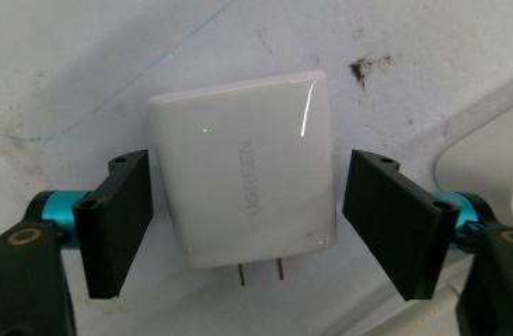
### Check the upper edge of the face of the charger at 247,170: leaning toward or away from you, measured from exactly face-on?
Toward.

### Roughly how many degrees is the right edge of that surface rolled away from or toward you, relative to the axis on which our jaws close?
1 deg away.

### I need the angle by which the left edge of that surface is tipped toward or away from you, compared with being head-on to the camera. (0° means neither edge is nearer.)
5 deg toward.

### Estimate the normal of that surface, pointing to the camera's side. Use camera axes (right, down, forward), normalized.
(0.12, 0.23, -0.97)

